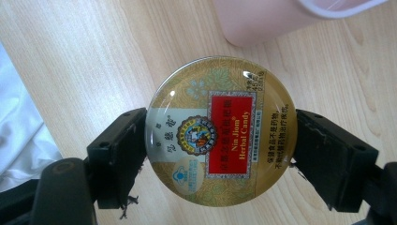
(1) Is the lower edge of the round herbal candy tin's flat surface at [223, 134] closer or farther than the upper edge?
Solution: farther
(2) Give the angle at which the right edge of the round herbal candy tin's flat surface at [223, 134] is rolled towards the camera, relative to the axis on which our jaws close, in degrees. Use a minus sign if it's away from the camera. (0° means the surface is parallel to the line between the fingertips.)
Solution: -2
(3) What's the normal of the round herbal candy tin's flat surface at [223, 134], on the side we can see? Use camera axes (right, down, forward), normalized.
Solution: [0.05, 0.19, -0.98]
